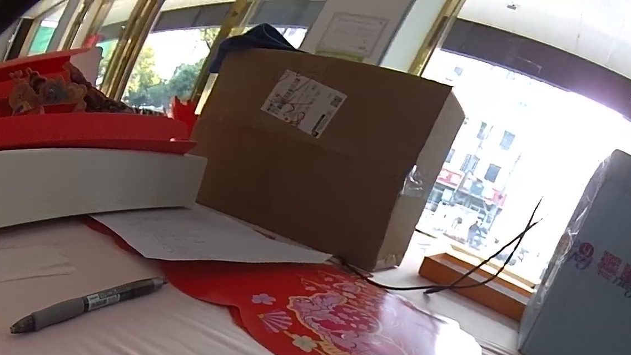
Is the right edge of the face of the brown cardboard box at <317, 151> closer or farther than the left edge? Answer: Closer
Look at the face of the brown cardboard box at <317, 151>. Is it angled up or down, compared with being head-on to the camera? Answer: Up
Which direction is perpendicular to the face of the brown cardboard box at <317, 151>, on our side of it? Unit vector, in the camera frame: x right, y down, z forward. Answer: (-0.47, -0.13, -0.87)
